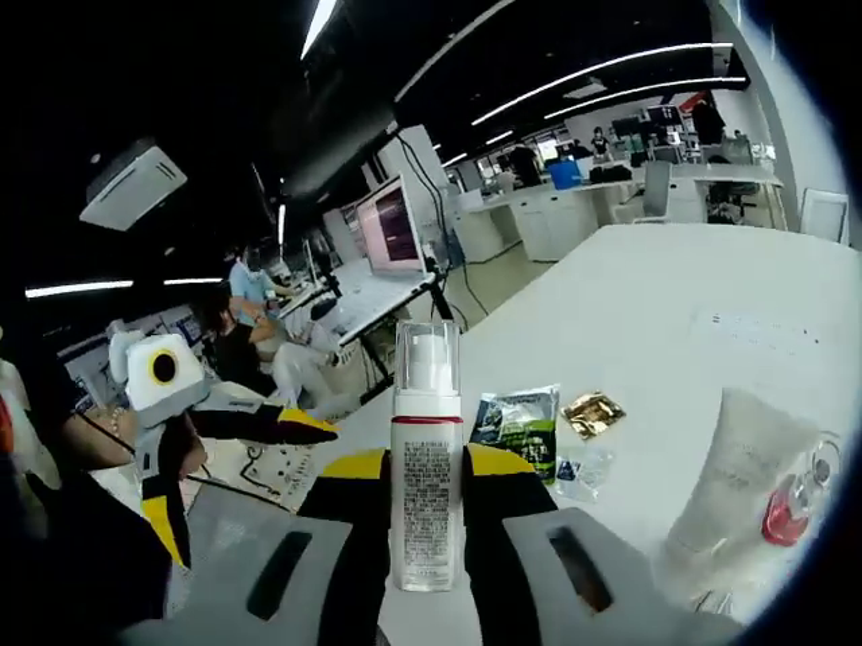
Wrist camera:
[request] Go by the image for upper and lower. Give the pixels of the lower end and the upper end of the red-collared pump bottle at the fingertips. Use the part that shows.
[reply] (428,591) and (426,322)
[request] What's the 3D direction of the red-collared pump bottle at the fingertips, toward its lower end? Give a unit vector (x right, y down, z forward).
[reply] (0.01, 0.94, -0.34)
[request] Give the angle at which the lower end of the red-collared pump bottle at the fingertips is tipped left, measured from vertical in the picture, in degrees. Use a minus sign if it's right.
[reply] 0
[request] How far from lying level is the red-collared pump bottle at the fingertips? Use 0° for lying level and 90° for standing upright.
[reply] 42°
